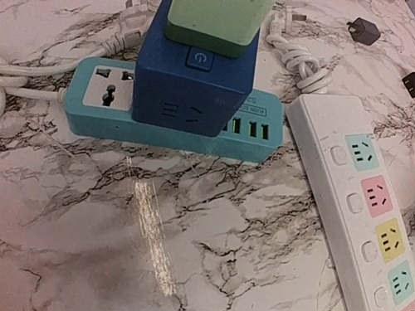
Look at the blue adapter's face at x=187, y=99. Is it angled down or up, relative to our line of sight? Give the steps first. Normal (right, down, forward): (-0.12, 0.92, -0.38)
Result: Down.
